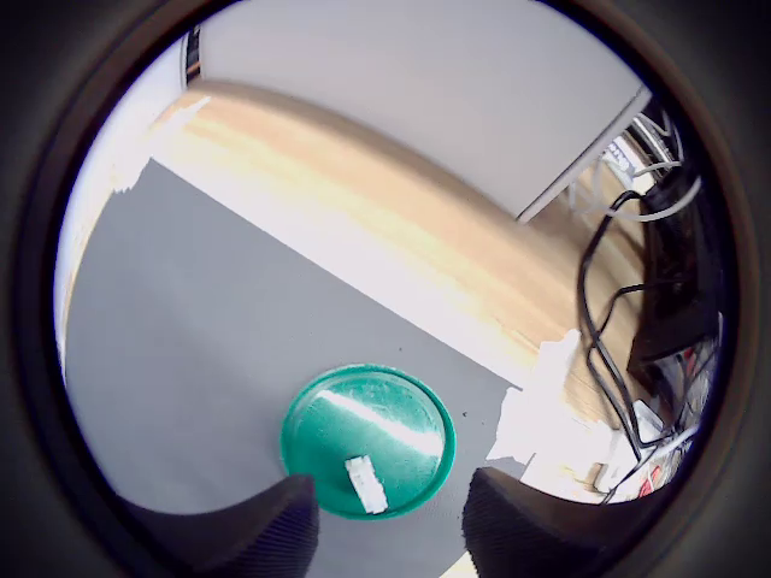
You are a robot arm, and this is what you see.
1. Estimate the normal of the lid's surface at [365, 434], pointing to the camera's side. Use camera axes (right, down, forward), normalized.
x=0.13, y=-0.27, z=-0.96
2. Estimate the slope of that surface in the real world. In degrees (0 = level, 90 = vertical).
1 degree.
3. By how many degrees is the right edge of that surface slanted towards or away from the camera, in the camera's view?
Away from the camera by 4 degrees.
